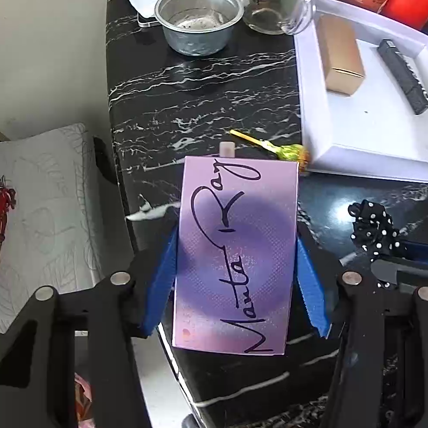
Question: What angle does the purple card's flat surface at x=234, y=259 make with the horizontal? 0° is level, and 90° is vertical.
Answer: 10 degrees

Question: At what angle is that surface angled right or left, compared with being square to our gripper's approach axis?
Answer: left by 3 degrees

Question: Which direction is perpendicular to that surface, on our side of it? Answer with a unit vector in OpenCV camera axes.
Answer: [-0.10, -0.05, -0.99]

